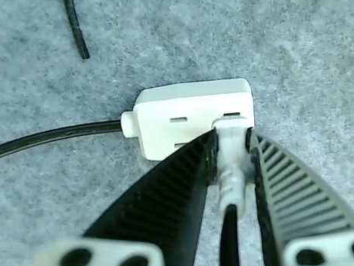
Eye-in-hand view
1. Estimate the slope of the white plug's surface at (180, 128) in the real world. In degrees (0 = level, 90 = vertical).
3 degrees.
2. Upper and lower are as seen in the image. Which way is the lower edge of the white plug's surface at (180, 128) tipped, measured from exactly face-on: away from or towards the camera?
Away.
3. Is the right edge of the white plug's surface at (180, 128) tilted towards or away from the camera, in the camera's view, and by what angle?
Towards by 7 degrees.
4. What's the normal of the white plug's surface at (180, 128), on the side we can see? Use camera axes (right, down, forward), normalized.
x=-0.12, y=0.47, z=-0.87
